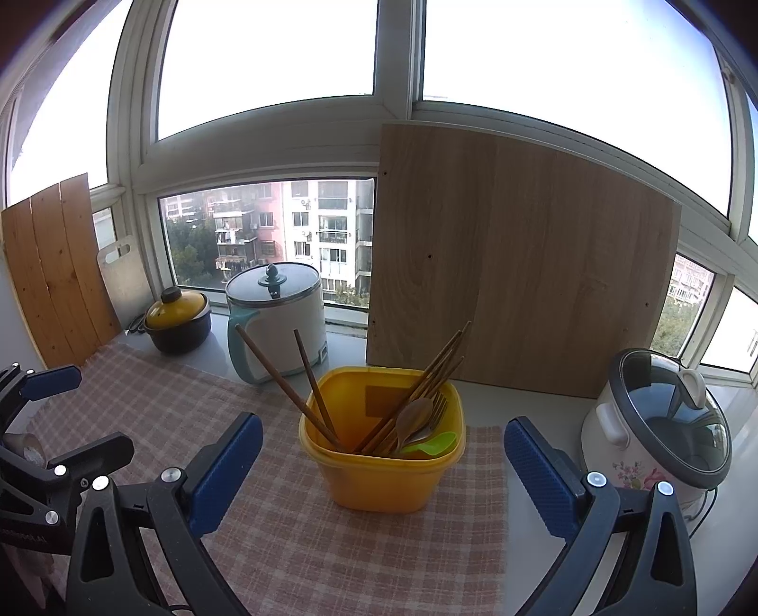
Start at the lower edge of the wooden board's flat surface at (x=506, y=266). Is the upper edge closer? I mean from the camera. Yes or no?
yes
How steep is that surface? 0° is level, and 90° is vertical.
82 deg
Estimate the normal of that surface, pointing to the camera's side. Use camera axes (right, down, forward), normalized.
[-0.23, 0.32, -0.92]
